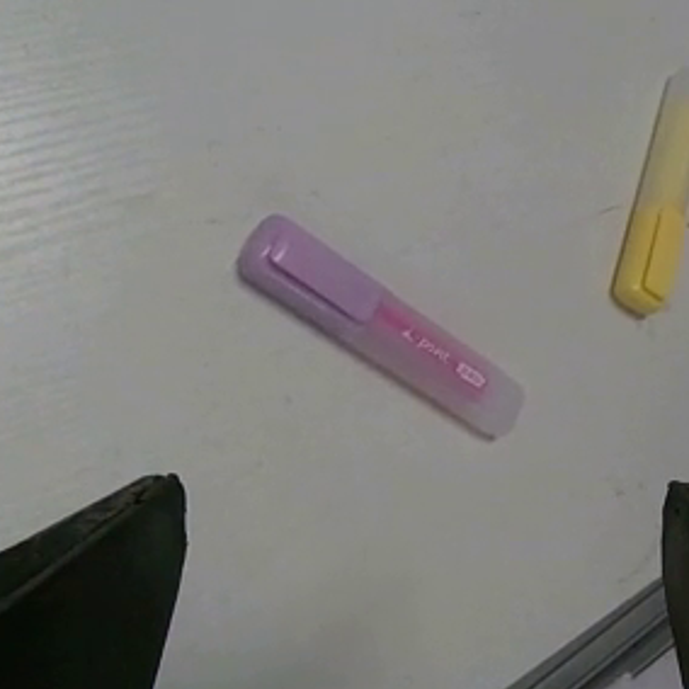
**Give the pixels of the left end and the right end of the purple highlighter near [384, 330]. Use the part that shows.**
[248, 238] and [517, 419]

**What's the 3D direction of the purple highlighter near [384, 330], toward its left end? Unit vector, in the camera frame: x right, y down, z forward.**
x=-0.77, y=-0.50, z=-0.39

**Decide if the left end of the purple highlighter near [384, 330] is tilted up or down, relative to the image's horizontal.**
Up.

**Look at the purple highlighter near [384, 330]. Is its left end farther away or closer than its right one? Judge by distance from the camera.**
Closer.

